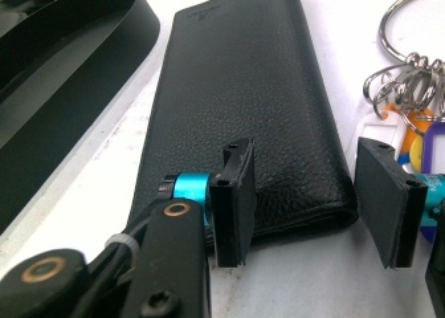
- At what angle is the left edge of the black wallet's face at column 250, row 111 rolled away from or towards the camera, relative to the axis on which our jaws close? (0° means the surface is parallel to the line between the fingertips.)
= 16 degrees away
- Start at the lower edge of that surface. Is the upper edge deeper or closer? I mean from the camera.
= Deeper
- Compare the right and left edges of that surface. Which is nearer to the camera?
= Right
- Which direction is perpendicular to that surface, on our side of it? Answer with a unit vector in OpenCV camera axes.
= x=-0.43, y=-0.53, z=-0.73
